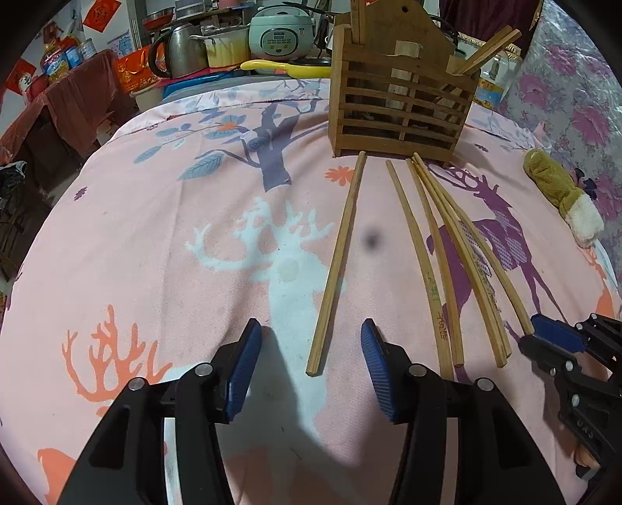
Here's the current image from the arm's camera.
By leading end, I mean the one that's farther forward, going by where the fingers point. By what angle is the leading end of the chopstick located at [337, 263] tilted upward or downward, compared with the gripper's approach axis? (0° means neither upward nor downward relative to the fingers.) Up by 41 deg.
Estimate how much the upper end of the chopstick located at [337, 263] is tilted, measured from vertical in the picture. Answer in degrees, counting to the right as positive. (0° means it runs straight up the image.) 13
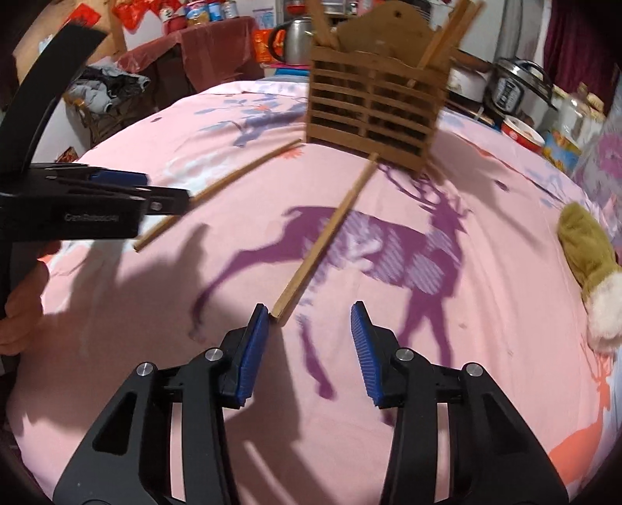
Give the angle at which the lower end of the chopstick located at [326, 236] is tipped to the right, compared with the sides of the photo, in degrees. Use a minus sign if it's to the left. -33
